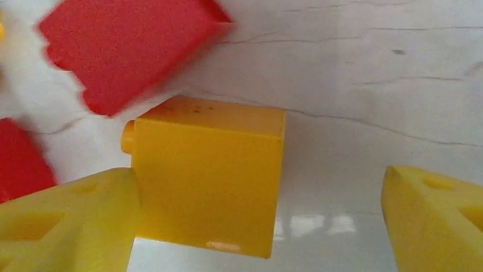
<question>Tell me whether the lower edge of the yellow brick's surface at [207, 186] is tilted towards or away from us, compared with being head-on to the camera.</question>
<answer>Away from us</answer>
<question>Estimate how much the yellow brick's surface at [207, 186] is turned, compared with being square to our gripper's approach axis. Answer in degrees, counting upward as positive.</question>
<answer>23</answer>
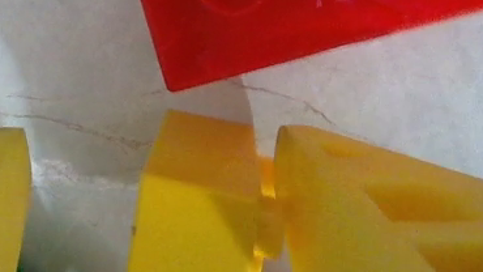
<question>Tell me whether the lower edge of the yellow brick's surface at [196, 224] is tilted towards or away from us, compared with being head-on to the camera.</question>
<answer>Away from us</answer>
